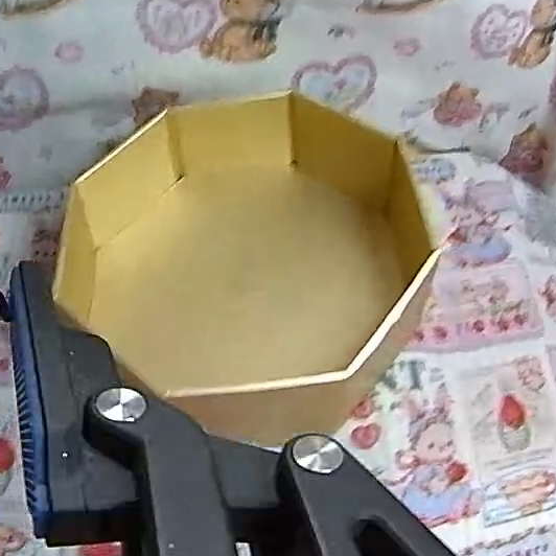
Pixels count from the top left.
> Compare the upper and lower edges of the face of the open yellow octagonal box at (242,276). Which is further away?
The upper edge
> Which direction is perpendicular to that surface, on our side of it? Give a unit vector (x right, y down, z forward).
x=0.02, y=-0.59, z=-0.81
